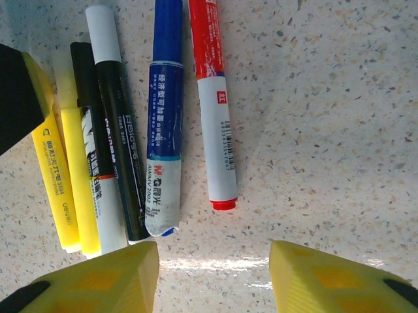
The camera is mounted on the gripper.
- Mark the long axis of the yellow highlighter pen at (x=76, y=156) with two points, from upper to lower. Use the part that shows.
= (x=61, y=50) and (x=92, y=257)
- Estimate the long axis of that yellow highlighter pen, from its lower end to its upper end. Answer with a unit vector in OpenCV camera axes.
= (-0.11, -0.99, -0.07)
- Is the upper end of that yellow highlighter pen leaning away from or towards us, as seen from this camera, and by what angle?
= 1° towards.
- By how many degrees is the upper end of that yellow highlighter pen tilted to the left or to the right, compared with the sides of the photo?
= 8° left.
